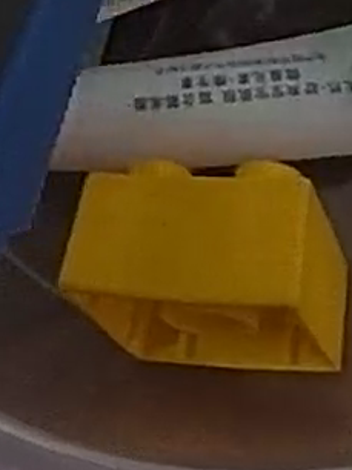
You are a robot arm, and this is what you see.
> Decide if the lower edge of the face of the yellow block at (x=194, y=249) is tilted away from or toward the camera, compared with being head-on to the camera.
toward
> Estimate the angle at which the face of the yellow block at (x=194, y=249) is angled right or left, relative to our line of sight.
18 deg left
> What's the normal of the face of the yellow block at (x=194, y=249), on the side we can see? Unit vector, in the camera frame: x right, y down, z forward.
[-0.30, -0.37, -0.88]
